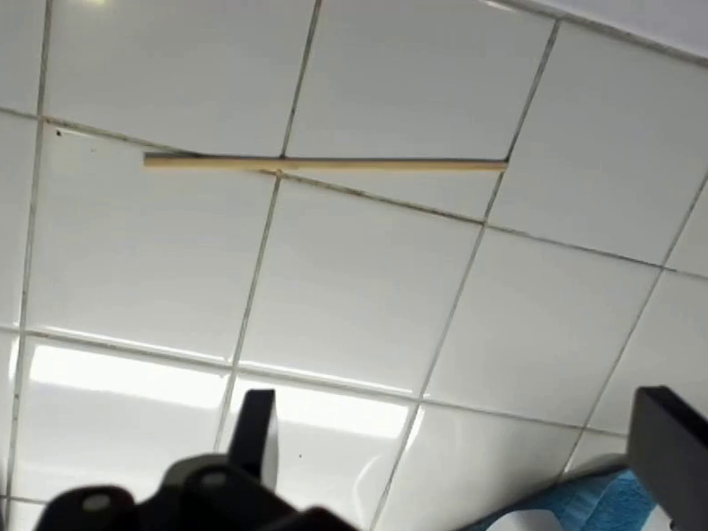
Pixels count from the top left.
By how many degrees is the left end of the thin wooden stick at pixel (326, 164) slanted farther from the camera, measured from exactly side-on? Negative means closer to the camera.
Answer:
-6
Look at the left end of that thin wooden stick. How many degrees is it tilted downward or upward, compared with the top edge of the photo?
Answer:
1 degree up.
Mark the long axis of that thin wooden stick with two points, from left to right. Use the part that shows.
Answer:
(144, 162) and (506, 166)
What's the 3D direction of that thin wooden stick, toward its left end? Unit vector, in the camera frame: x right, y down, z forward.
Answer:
[-0.99, 0.01, -0.15]
